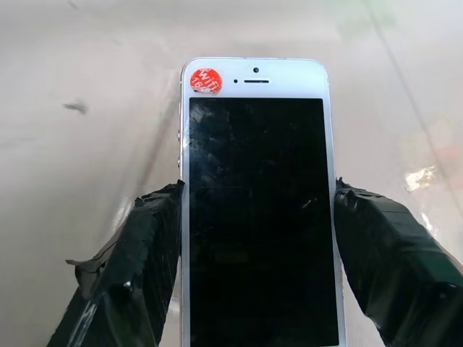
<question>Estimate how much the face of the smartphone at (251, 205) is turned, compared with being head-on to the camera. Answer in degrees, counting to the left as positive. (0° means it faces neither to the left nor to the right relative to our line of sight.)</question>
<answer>-6</answer>
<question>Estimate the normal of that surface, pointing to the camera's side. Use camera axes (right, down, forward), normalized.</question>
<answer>[0.04, -0.22, -0.97]</answer>
